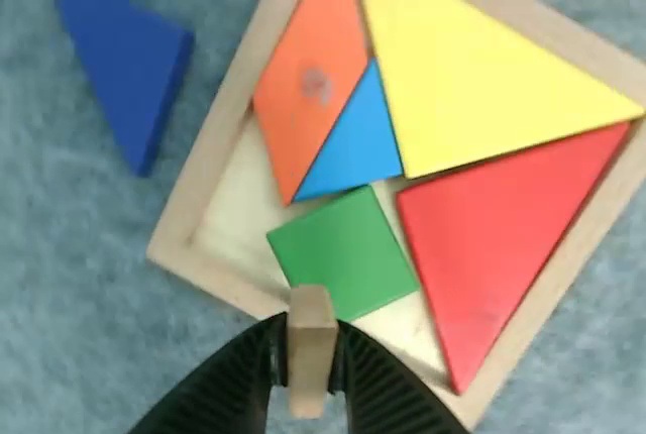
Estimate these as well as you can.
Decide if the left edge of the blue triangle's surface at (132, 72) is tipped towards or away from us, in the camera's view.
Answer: away
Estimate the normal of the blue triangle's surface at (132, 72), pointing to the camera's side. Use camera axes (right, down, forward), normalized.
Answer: [-0.11, 0.13, -0.99]
